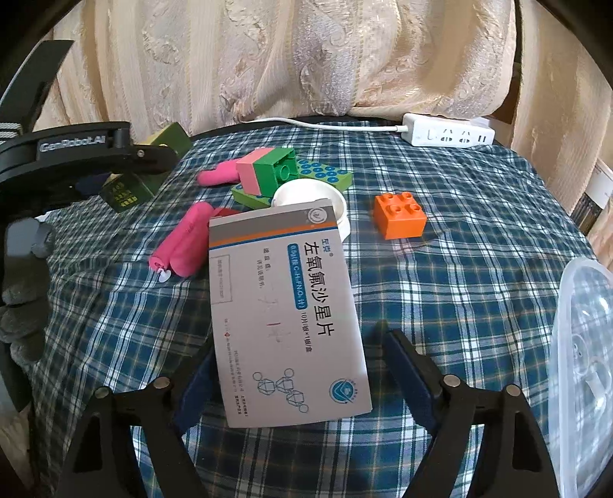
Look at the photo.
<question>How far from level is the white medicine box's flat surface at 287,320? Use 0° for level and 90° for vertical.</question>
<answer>21 degrees</answer>
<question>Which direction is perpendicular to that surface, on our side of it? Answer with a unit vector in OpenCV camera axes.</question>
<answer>[-0.03, -0.38, -0.93]</answer>
